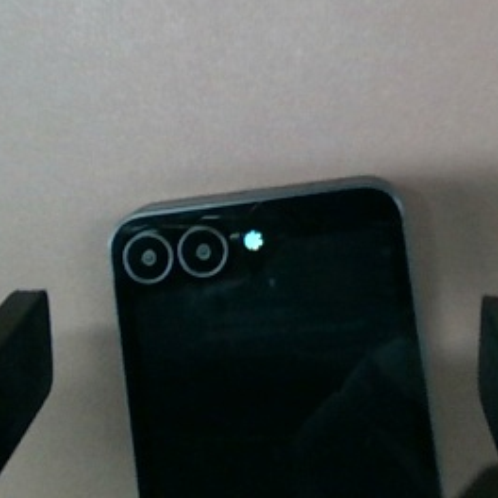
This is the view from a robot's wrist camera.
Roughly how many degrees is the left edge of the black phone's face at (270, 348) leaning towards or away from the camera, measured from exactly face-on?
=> 6 deg away
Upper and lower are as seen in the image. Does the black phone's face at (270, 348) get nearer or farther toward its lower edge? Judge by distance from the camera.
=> Farther
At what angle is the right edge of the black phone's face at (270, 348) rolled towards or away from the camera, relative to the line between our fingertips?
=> 2 deg towards
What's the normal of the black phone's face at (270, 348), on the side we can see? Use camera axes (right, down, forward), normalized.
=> (-0.13, 0.23, -0.96)
